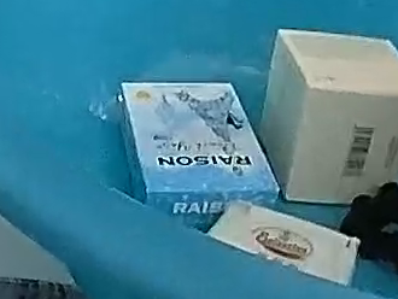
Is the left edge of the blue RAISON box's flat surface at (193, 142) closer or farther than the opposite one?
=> Closer.
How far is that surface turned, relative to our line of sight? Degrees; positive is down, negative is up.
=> -57
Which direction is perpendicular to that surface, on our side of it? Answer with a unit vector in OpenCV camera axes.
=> (0.11, -0.83, -0.55)
